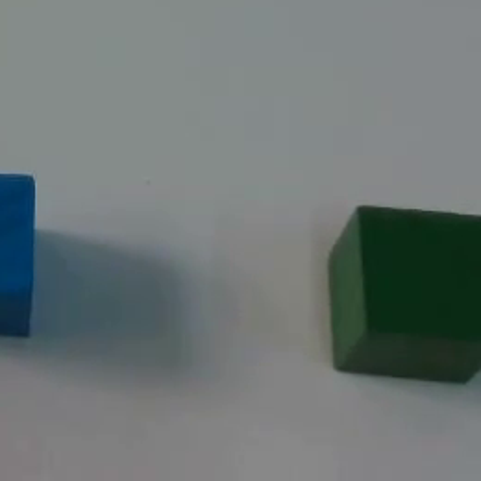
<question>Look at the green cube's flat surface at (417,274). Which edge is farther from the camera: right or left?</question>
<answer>the right edge</answer>
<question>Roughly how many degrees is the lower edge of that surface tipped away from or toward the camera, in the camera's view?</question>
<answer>22° toward the camera</answer>
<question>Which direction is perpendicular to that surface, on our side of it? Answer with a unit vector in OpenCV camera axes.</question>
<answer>x=0.14, y=-0.38, z=-0.91</answer>
